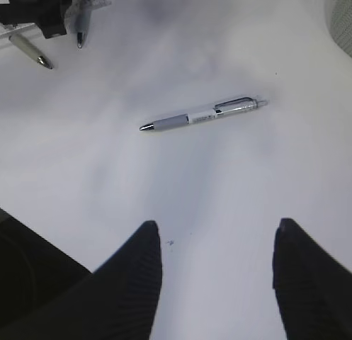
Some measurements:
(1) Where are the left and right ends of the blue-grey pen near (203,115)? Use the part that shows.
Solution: (140,130) and (266,99)
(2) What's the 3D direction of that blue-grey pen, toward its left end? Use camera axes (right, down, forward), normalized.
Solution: (-0.97, 0.25, 0.00)
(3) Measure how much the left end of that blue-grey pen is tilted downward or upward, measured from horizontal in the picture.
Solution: down by 14°
